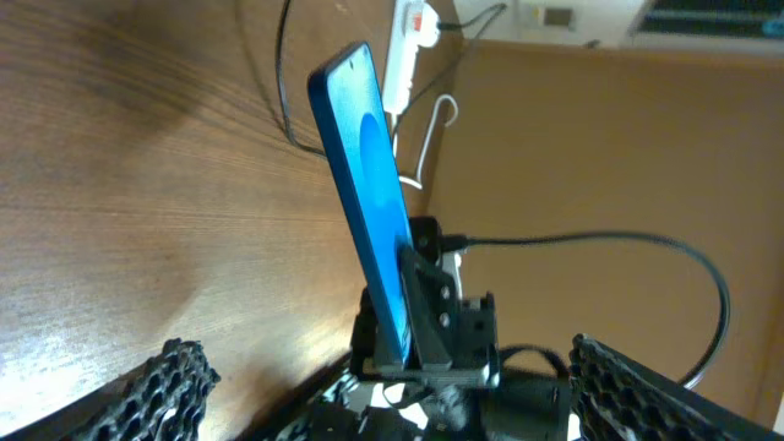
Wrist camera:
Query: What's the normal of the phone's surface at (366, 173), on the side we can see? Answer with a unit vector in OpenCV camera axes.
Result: (0.96, -0.07, -0.26)
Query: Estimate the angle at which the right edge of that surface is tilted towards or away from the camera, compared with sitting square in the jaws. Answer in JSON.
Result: {"direction": "away", "degrees": 74}
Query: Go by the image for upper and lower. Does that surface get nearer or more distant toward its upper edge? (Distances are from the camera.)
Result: More distant.
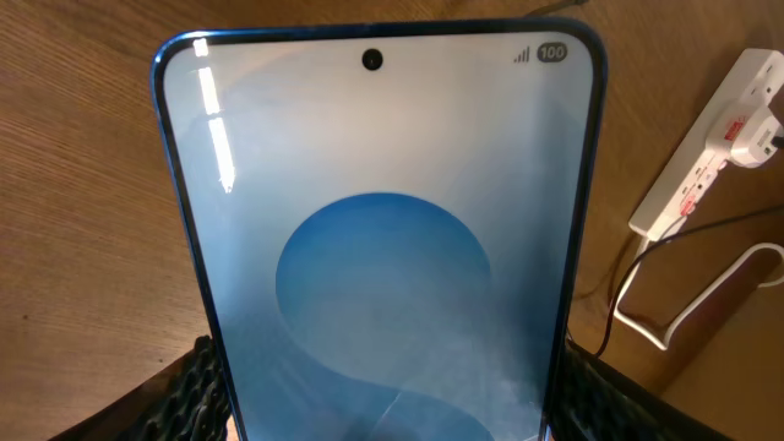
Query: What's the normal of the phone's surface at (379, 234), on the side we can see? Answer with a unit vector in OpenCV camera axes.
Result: (-0.03, 0.36, -0.93)
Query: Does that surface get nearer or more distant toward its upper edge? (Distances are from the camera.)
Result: Nearer.
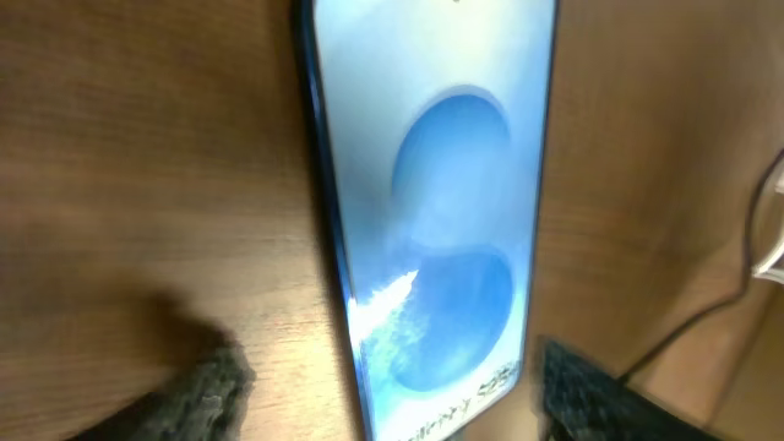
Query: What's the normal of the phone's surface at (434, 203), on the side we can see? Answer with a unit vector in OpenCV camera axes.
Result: (0.56, 0.32, -0.77)
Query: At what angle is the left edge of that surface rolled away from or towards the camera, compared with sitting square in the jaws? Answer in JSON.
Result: {"direction": "towards", "degrees": 34}
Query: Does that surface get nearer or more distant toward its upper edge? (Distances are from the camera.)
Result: Nearer.
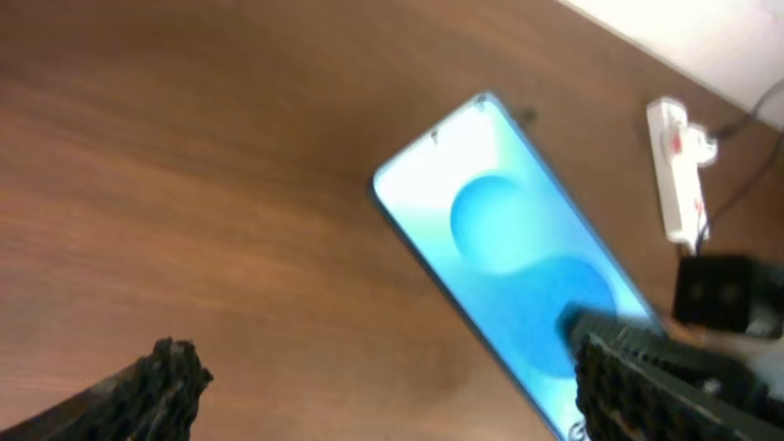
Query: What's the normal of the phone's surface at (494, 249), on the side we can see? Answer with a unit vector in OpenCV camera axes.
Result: (0.17, -0.11, -0.98)
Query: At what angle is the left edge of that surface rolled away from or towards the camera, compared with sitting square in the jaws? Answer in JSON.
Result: {"direction": "towards", "degrees": 10}
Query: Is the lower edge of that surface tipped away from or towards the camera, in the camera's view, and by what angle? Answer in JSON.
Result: {"direction": "towards", "degrees": 2}
